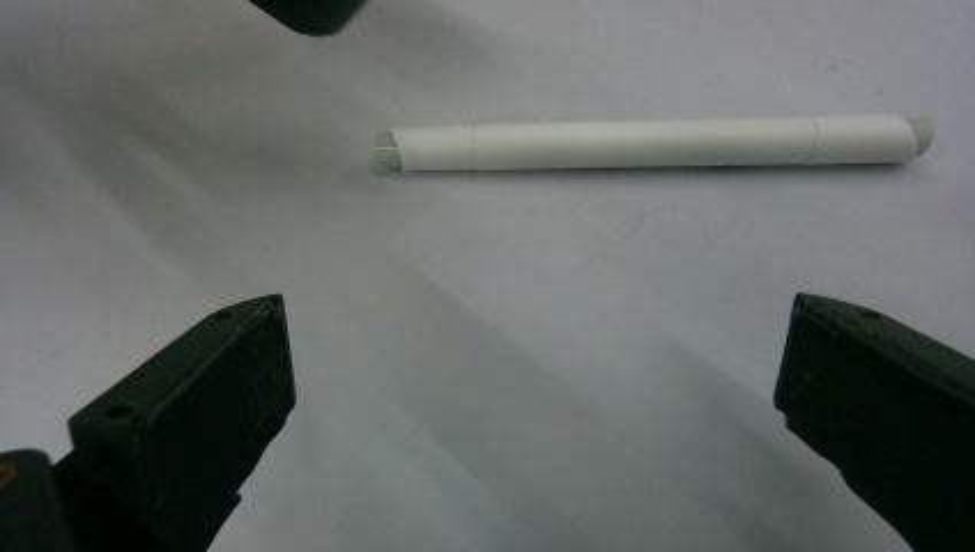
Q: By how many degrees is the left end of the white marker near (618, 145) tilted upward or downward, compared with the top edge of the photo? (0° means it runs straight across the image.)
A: 1 degree downward
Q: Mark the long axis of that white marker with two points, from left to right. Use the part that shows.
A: (375, 151) and (932, 138)
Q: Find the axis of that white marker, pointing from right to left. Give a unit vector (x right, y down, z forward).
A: (-0.99, -0.01, 0.14)
